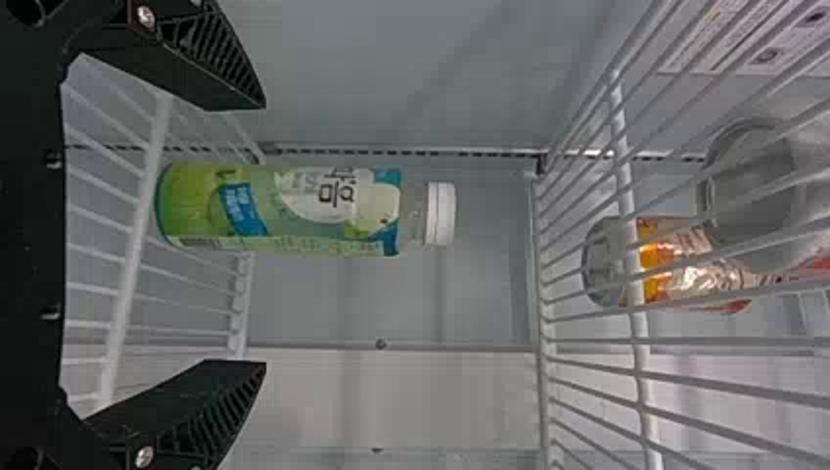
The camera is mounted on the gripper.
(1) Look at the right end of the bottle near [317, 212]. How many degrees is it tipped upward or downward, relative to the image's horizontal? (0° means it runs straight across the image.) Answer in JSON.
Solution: {"direction": "down", "degrees": 2}
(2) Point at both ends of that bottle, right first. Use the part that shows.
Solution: [455, 217] and [157, 207]
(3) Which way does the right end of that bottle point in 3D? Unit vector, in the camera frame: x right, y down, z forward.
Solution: (1.00, 0.03, 0.02)
